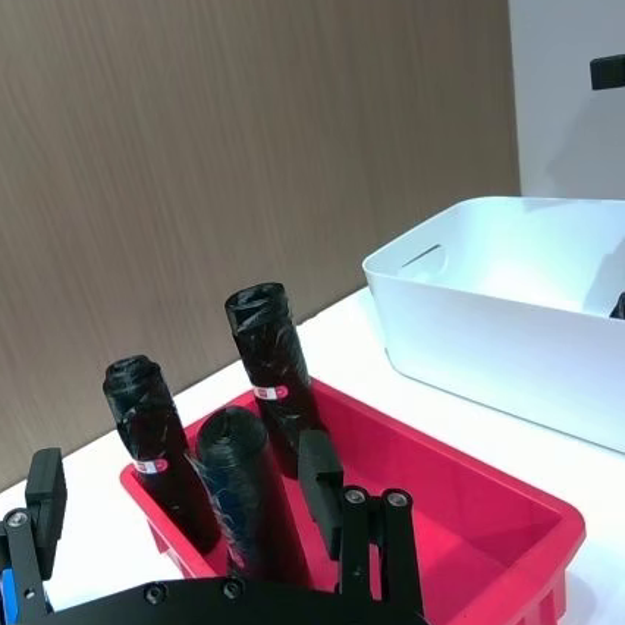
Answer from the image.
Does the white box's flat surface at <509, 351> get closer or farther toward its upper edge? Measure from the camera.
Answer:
closer
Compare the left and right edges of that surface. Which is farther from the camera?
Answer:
left
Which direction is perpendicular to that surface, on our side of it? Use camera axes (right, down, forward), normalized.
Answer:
(-0.71, 0.52, -0.47)
